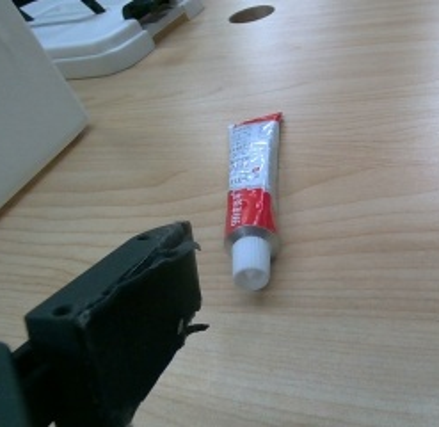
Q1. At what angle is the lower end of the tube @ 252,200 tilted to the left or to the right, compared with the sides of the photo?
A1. 1° to the left.

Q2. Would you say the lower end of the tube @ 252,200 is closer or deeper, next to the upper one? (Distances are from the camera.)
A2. Closer.

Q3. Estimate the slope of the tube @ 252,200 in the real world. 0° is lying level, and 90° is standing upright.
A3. 2°.

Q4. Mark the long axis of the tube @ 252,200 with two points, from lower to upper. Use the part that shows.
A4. 250,289 and 253,110

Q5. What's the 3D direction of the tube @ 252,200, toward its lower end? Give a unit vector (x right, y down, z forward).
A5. [-0.07, 0.65, -0.75]

